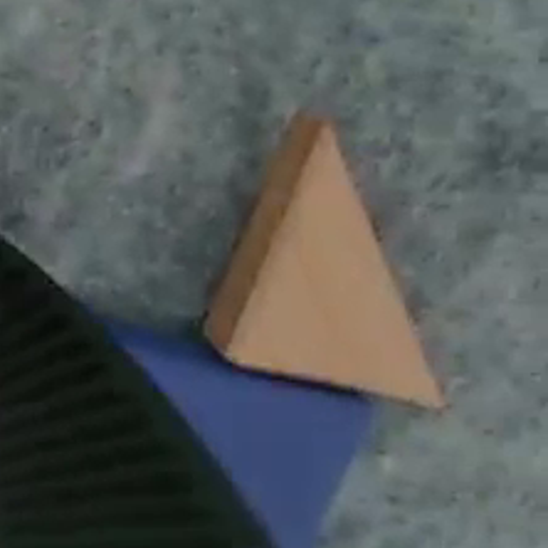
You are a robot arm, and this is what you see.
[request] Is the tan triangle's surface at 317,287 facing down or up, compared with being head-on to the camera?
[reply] down
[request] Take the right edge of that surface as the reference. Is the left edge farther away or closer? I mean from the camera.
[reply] closer
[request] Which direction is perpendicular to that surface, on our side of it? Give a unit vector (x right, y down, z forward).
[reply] (0.52, 0.29, -0.80)
